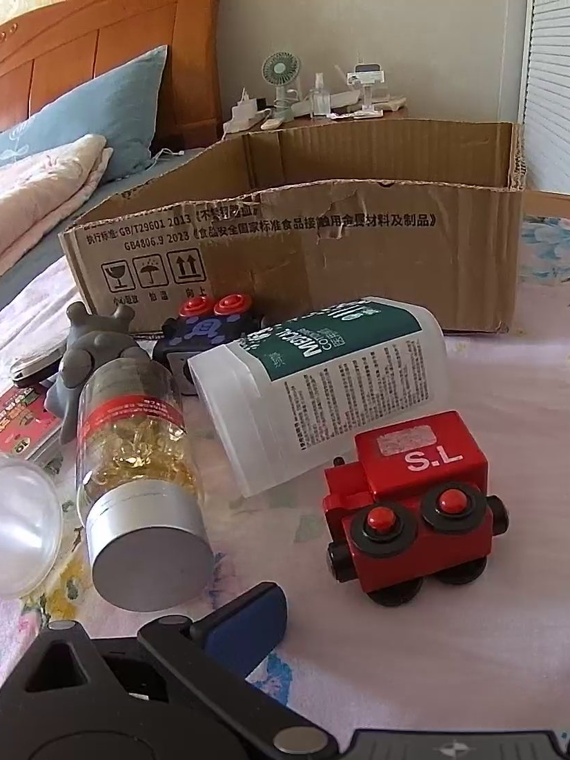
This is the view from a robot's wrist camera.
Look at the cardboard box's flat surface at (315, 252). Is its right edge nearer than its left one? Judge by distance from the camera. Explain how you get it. Normal (right, down, forward): [-0.31, 0.61, -0.73]
Result: Yep
